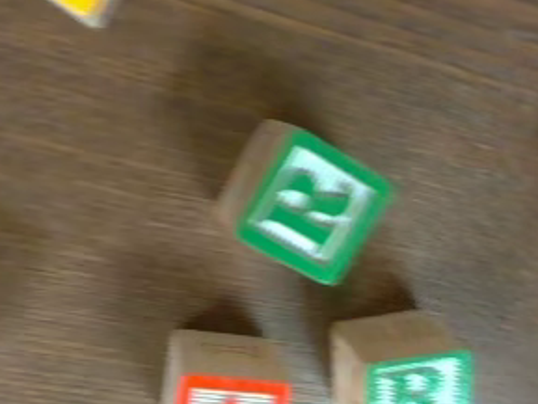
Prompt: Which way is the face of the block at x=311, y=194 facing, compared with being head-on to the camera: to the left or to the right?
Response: To the right.

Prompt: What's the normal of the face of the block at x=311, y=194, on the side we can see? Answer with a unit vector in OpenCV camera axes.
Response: (0.20, 0.18, -0.96)

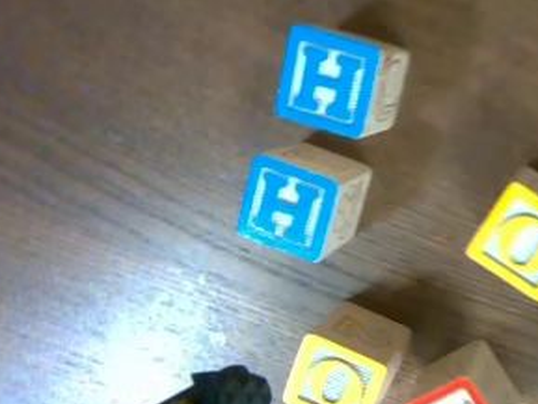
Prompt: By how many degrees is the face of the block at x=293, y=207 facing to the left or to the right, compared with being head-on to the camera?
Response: 28 degrees to the left.

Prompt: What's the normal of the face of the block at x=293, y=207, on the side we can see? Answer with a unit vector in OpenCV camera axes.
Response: (-0.49, 0.22, -0.85)

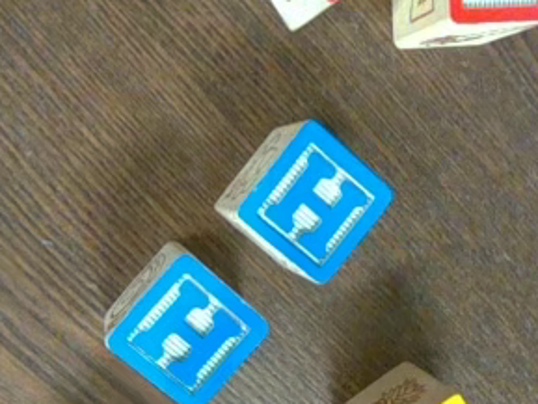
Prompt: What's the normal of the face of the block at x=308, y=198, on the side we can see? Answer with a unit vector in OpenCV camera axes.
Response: (0.25, 0.04, -0.97)

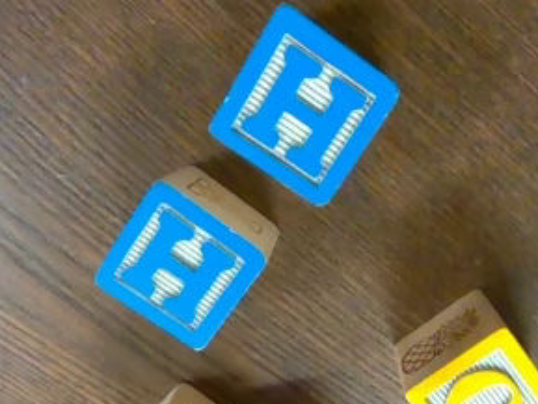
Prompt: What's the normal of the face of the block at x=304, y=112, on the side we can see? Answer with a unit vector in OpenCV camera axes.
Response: (-0.13, 0.17, -0.98)

